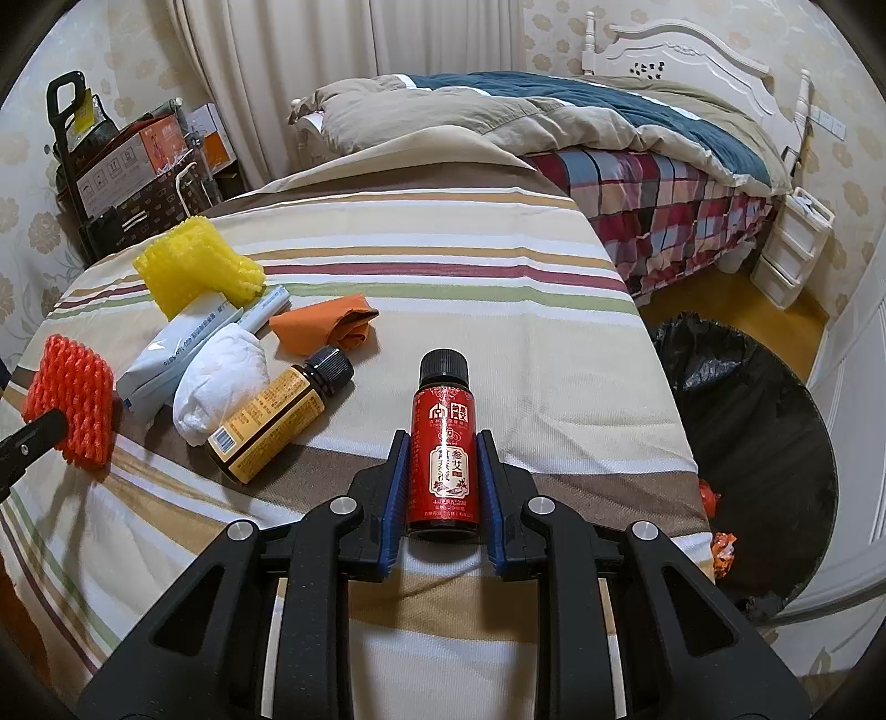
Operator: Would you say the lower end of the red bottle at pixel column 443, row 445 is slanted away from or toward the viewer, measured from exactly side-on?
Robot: toward
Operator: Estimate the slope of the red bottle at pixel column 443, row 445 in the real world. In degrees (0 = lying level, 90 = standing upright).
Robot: 1 deg
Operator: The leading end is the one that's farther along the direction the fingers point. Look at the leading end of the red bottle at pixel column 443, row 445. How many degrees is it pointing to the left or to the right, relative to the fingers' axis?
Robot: 2 deg left
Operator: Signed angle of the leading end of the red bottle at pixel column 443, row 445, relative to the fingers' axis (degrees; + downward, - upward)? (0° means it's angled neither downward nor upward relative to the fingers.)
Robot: -34
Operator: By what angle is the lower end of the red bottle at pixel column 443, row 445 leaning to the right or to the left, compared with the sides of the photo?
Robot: 1 deg right
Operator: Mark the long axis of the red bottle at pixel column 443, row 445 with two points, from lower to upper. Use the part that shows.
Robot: column 445, row 541 and column 441, row 349
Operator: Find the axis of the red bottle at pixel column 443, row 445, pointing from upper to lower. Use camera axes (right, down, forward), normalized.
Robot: [0.02, 0.76, -0.65]
